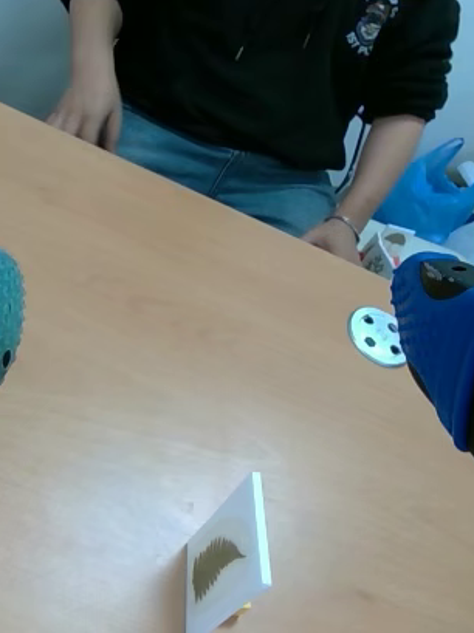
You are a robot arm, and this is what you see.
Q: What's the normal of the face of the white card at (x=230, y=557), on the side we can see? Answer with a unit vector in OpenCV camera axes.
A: [-0.90, -0.21, -0.39]
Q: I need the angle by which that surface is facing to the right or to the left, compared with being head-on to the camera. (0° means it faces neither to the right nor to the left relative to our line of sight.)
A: 65° to the left
